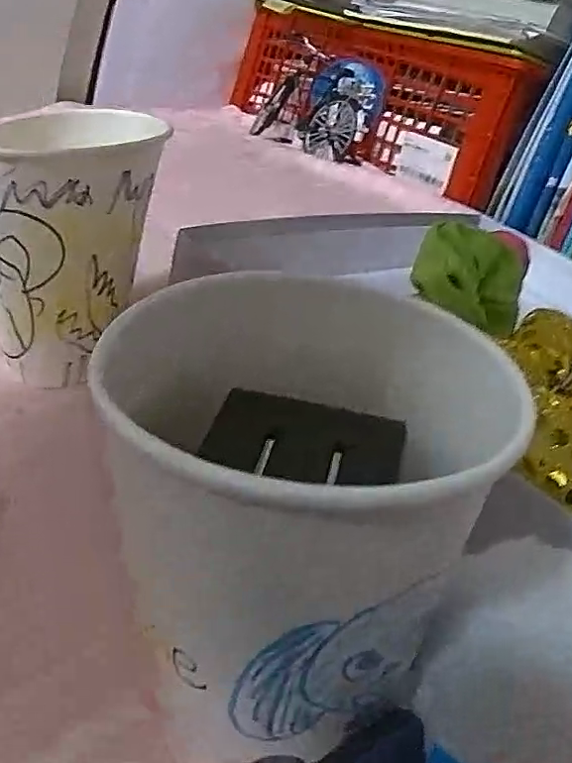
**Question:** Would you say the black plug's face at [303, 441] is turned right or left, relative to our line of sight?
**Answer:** Right

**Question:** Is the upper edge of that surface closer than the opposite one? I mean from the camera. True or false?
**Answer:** False

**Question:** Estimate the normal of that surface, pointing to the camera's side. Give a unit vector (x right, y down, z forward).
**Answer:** [0.12, -0.85, -0.51]

